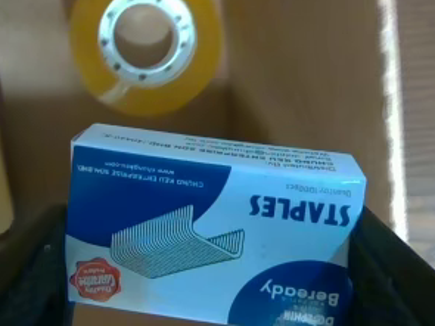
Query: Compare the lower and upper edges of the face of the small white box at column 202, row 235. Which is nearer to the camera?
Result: Upper
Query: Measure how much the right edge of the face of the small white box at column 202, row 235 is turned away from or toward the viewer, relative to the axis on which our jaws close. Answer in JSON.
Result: {"direction": "toward", "degrees": 3}
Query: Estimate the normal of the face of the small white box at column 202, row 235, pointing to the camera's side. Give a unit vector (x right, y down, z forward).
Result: (-0.02, 0.31, -0.95)
